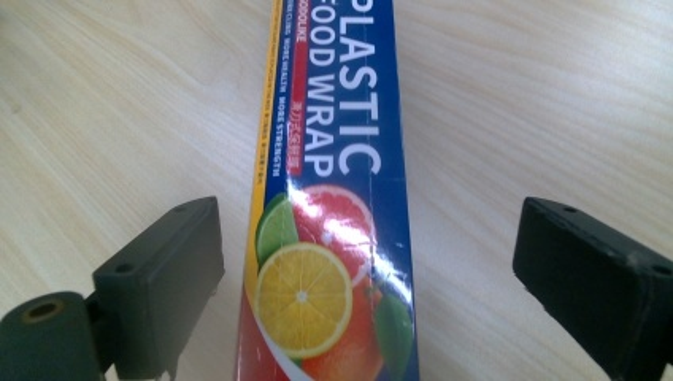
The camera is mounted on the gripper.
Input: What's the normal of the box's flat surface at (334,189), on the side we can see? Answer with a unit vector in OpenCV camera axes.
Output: (-0.05, -0.35, -0.94)
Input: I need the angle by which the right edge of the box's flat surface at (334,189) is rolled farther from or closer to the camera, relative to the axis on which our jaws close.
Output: Closer by 4 deg
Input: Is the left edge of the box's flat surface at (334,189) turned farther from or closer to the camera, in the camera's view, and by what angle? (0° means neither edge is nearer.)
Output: Farther by 4 deg
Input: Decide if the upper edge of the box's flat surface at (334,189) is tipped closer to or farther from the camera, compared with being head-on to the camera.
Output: Farther
